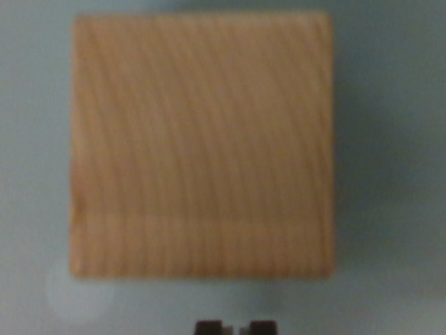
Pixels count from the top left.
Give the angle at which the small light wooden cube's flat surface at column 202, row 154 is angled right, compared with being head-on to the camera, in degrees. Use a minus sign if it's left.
-4
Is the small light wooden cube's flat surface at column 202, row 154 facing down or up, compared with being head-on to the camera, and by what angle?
down by 5°
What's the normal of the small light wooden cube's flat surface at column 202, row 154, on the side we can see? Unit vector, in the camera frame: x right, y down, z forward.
[-0.03, 0.10, -0.99]
